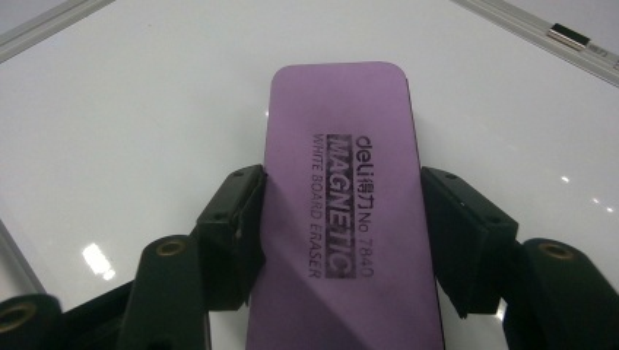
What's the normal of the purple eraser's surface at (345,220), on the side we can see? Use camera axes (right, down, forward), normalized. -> x=-0.08, y=-0.38, z=-0.92
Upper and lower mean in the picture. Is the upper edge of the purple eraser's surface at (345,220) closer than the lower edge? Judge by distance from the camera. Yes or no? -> No
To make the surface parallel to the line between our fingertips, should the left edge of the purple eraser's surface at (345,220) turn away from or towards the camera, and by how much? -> Turn it towards the camera by 5 degrees
